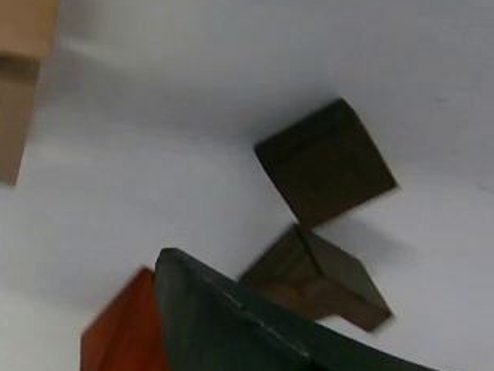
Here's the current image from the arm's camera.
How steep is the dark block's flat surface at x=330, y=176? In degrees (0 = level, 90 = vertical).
3 degrees.
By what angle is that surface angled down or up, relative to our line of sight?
Down by 27 degrees.
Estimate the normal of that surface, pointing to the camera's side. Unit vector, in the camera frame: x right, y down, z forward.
x=0.17, y=0.45, z=-0.88
